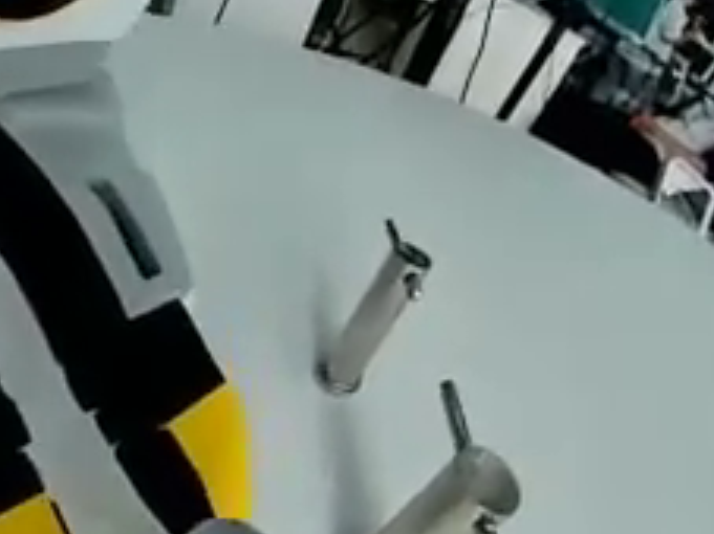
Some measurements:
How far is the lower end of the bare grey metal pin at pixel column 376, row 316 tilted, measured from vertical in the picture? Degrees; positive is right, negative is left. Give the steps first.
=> Ends: lower column 328, row 392; upper column 422, row 240
Result: -32
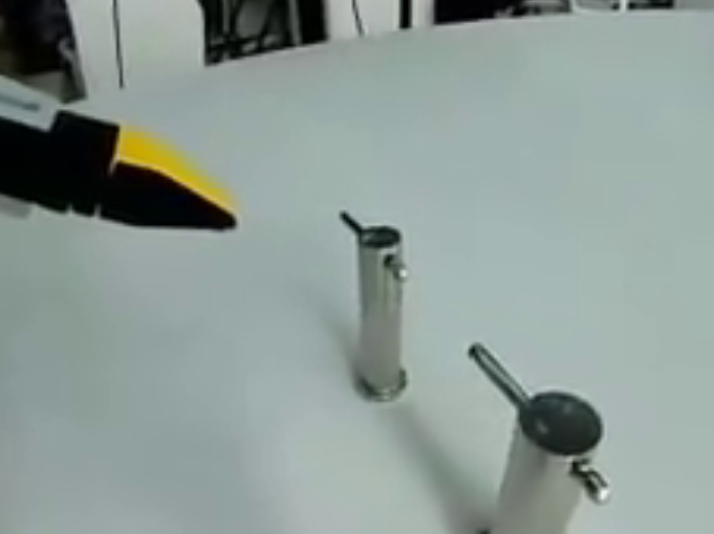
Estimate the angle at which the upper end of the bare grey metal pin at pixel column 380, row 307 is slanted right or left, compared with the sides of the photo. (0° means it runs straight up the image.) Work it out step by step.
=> Ends: upper column 380, row 214; lower column 378, row 400
Result: right by 1 degree
